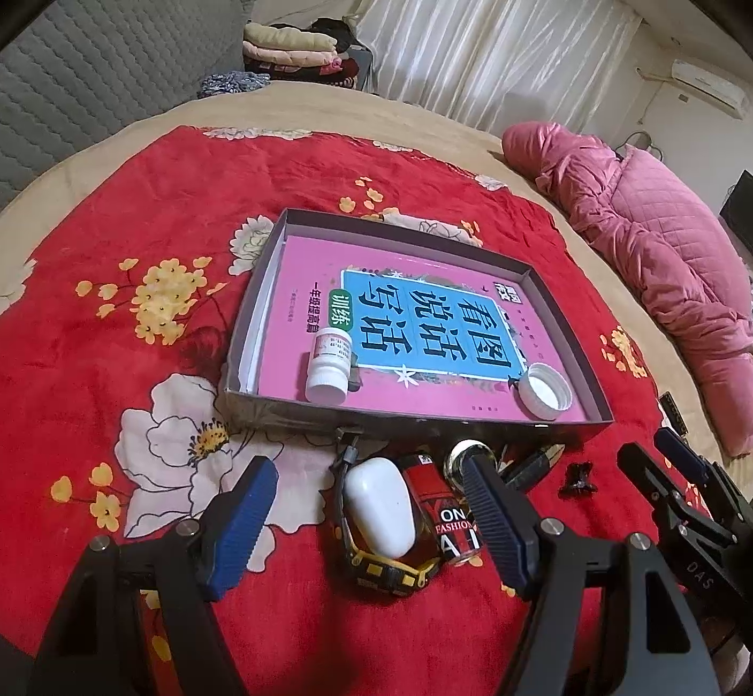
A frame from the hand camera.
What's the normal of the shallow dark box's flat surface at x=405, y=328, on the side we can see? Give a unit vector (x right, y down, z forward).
x=0.26, y=-0.64, z=-0.72
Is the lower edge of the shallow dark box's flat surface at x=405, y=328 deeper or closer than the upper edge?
closer
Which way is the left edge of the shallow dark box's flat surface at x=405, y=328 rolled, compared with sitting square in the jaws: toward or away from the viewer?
toward
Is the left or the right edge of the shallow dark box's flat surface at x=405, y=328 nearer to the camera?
left
